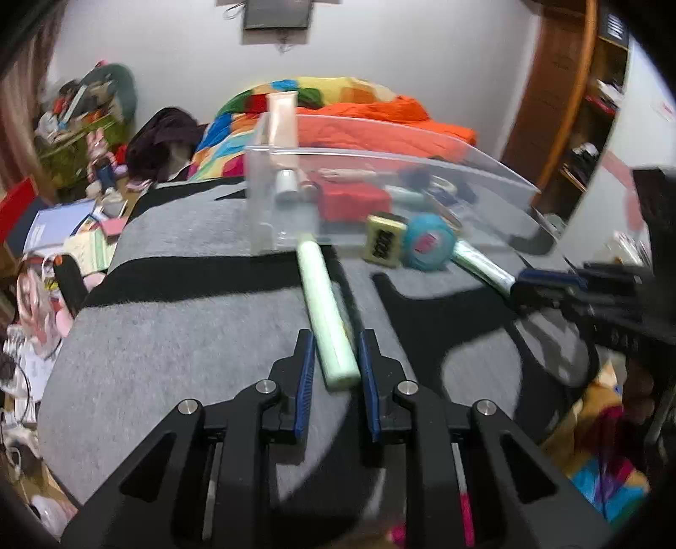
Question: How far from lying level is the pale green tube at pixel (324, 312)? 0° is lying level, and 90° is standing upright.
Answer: 0°

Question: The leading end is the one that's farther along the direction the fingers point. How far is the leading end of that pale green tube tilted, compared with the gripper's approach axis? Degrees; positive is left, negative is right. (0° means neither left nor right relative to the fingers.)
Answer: 15

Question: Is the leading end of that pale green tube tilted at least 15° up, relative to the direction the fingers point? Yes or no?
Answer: yes

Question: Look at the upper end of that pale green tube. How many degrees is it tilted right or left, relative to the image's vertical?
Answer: left by 15°

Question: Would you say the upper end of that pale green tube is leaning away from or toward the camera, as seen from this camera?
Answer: away

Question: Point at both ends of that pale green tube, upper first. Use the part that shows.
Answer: (305, 235) and (345, 388)

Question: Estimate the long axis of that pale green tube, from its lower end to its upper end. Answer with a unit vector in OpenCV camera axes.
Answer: [-0.23, -0.68, 0.70]

